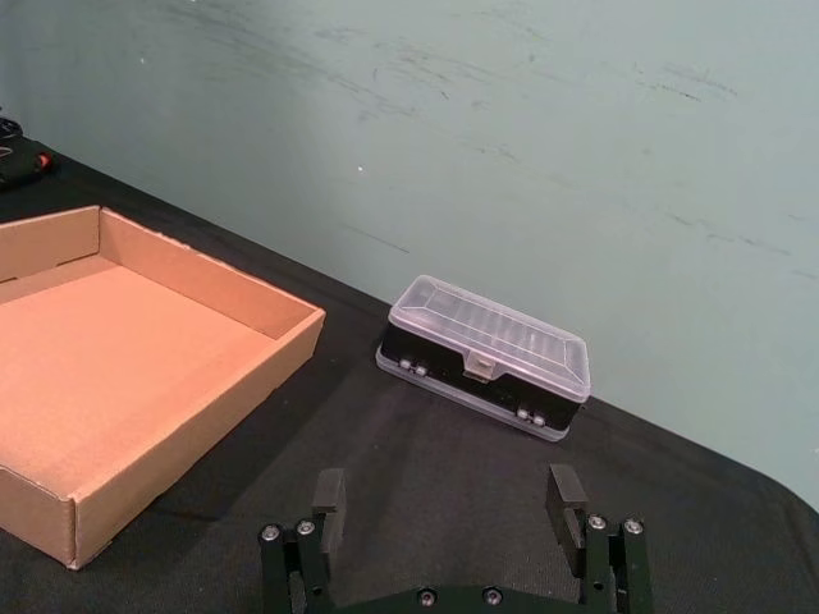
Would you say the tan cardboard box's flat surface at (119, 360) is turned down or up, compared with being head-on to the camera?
up
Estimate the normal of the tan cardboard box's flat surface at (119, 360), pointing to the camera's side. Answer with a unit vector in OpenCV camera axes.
[0.31, -0.84, -0.45]
